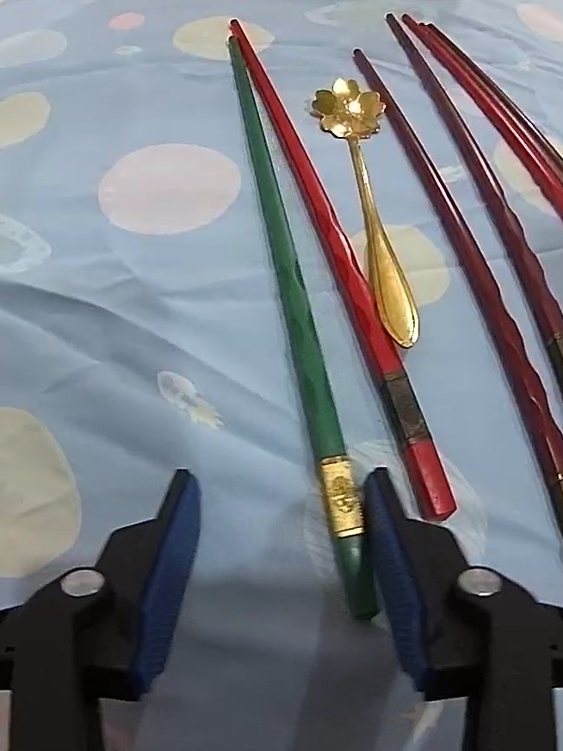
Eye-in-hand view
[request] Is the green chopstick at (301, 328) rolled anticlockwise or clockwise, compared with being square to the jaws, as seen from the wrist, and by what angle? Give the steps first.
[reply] Ends: upper (230, 36); lower (366, 621)
Axis, lower to upper (right, down, forward): x=-0.18, y=-0.89, z=0.41
Fingers: x=-0.02, y=-0.32, z=0.95
Result: Anticlockwise by 14 degrees.
